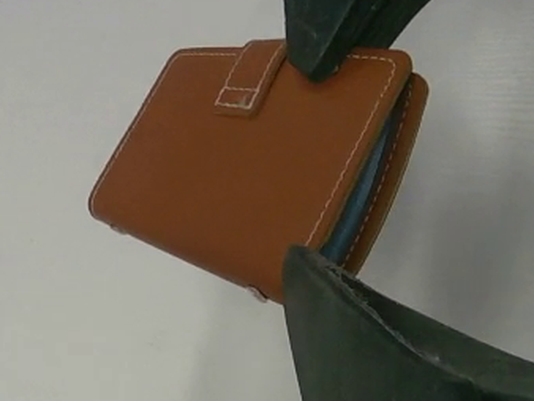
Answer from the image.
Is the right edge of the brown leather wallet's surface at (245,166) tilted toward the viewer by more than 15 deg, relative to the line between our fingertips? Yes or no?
Yes.

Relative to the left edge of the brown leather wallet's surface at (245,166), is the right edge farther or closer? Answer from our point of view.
Closer.

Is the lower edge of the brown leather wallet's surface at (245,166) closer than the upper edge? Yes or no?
Yes.

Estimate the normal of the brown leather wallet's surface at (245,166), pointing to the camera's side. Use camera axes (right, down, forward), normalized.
x=-0.52, y=-0.42, z=-0.75

